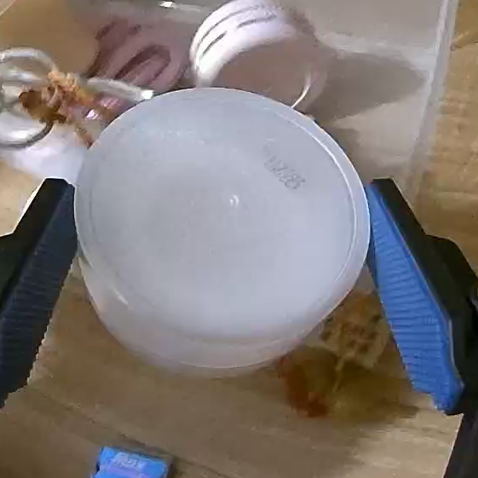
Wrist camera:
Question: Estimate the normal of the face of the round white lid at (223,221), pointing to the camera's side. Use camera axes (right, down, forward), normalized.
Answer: x=0.08, y=-0.34, z=-0.94

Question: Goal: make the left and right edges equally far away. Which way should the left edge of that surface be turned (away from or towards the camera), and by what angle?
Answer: Turn it 3° away from the camera.

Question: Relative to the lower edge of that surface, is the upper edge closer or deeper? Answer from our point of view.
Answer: Deeper.

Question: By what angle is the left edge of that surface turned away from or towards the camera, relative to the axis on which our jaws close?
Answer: 2° towards.

